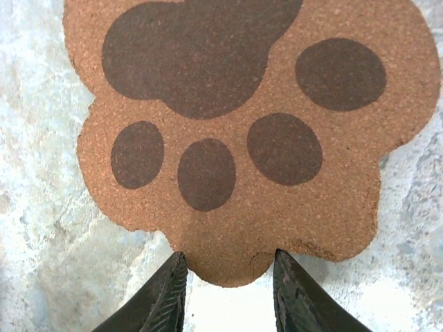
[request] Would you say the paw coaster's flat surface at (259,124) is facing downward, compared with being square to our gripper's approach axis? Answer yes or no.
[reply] no
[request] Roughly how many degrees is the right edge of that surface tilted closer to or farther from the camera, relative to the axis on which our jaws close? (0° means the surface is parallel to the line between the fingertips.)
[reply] 11 degrees closer to the camera
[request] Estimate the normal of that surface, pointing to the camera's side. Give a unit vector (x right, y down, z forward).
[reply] x=-0.21, y=0.12, z=-0.97
